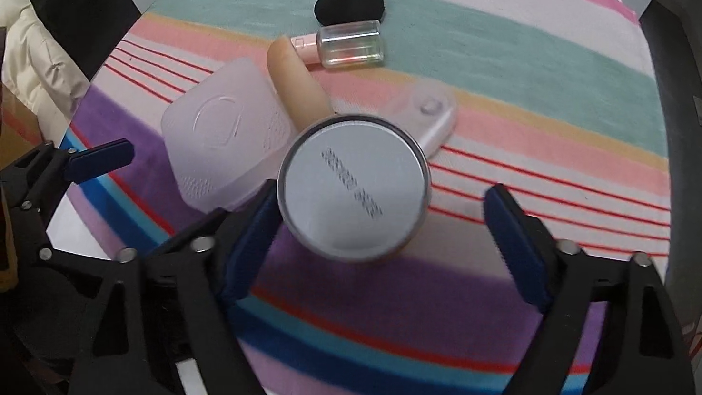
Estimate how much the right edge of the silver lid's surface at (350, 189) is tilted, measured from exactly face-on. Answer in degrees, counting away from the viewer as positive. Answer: -8
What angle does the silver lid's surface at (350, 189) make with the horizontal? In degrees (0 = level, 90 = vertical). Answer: 0 deg
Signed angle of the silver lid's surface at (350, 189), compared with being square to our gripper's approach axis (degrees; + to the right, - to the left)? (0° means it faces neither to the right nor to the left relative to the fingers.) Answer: -3
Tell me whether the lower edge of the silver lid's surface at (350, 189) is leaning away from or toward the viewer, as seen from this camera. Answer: toward
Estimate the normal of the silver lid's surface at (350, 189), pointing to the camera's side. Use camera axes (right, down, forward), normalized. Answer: (-0.13, -0.21, -0.97)
